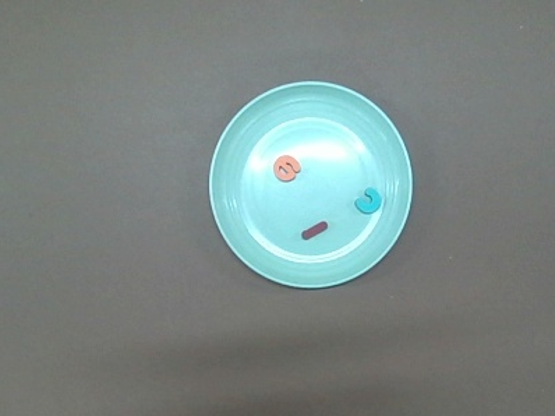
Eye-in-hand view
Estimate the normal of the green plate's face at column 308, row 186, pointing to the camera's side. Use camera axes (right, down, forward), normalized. (0.00, -0.01, -1.00)
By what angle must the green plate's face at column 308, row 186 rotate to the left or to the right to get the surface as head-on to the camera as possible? Turn it left by 3 degrees
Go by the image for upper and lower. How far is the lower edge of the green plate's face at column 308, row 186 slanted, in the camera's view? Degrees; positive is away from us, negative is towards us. -3
